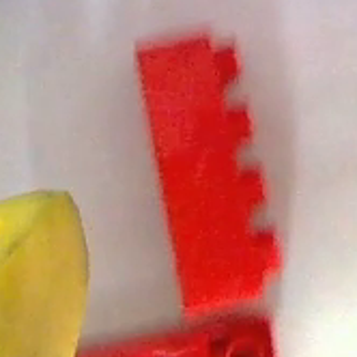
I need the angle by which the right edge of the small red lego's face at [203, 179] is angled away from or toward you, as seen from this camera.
4° toward

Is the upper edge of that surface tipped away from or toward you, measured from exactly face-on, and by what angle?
3° toward

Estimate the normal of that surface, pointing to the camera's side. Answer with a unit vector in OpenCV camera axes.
(-0.10, 0.06, -0.99)

